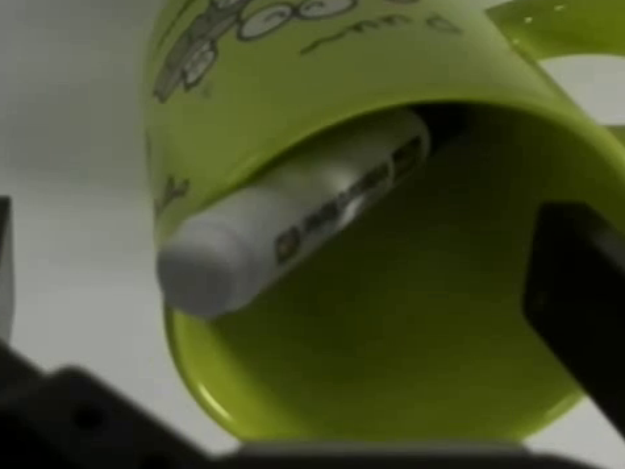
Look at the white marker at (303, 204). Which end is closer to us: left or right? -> left
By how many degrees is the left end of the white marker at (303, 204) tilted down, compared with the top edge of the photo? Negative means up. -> 35
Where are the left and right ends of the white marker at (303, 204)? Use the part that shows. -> (165, 300) and (447, 104)
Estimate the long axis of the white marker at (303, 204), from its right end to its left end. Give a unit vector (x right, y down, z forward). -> [-0.42, 0.33, -0.85]
